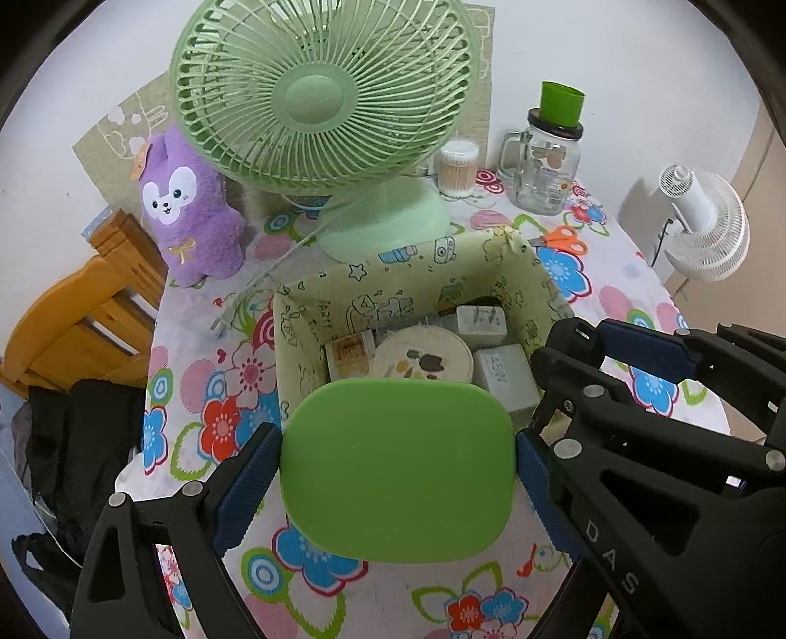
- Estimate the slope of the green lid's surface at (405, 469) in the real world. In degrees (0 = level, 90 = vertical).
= 12°.
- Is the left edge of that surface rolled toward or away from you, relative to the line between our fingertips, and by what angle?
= Away by 2°.
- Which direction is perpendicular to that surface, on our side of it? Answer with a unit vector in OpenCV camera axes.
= [-0.03, -0.35, -0.94]
